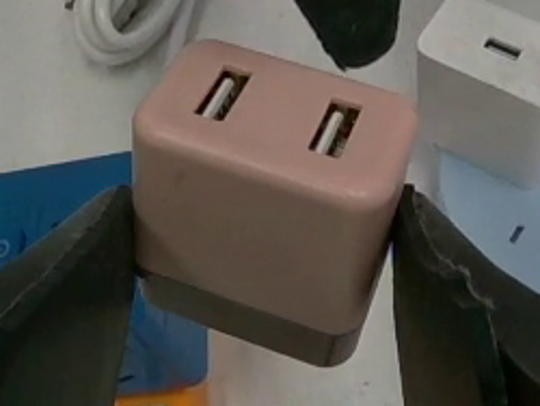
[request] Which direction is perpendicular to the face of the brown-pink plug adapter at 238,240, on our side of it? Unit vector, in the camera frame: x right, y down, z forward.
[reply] [-0.32, 0.64, -0.70]
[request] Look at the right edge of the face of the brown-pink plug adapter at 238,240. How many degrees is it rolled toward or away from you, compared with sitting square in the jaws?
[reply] 17° toward me
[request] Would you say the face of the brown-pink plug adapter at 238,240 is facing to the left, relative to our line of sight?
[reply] yes
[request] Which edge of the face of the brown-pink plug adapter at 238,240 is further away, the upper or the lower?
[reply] the lower edge
